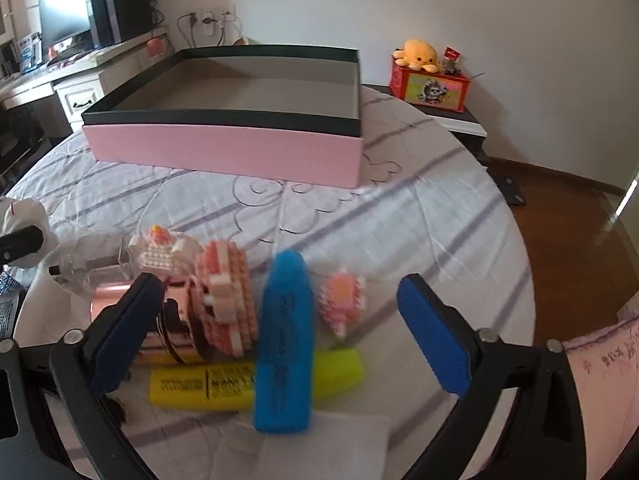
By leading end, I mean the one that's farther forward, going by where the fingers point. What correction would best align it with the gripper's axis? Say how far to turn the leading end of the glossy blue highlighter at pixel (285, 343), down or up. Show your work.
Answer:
Ends: upper (288, 250); lower (280, 434)
Axis, lower to upper (right, down, forward): [-0.07, -0.65, 0.76]
Fingers: [-0.14, -0.40, 0.91]
Result: Turn it 17 degrees down
